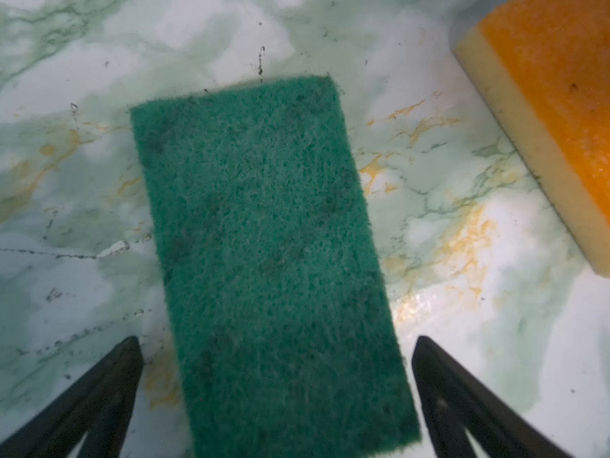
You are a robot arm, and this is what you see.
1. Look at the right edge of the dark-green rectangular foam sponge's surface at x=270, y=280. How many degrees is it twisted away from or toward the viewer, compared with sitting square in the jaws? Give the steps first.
Normal (right, down, forward): x=0.22, y=0.00, z=-0.97
Line between the fingertips: x=0.99, y=-0.01, z=0.12
Result: 6 degrees away.
